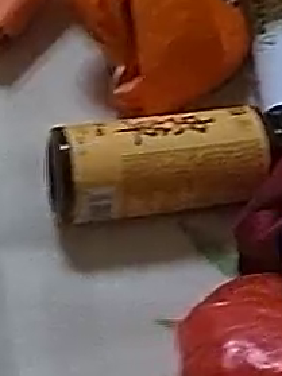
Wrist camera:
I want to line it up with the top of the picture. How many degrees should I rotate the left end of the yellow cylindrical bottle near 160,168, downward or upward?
turn it up by 8°
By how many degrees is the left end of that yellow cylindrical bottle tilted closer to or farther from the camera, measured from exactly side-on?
closer by 17°
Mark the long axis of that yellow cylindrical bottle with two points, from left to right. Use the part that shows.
48,183 and 271,151
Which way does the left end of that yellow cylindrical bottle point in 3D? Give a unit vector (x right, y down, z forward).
(-0.96, 0.13, -0.26)
